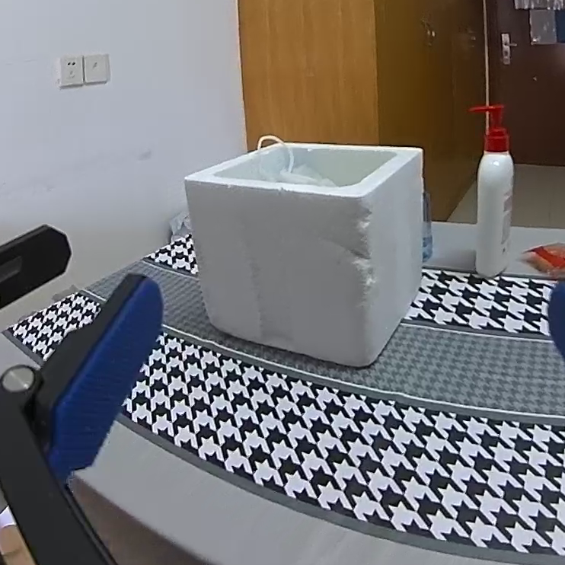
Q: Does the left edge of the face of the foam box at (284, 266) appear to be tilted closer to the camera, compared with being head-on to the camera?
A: nope
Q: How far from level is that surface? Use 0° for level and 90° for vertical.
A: 90 degrees
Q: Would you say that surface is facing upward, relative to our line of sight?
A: nope
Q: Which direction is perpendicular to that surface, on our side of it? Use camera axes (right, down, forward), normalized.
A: x=-0.50, y=0.44, z=-0.75
